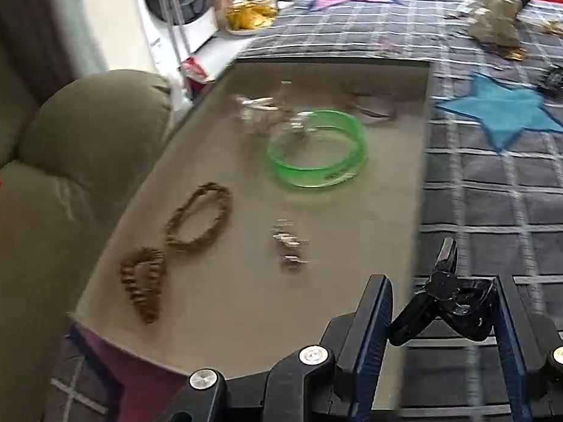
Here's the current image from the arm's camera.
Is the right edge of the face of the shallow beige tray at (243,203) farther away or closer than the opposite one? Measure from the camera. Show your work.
Normal (right, down, forward): [-0.23, -0.63, -0.74]
Result: closer
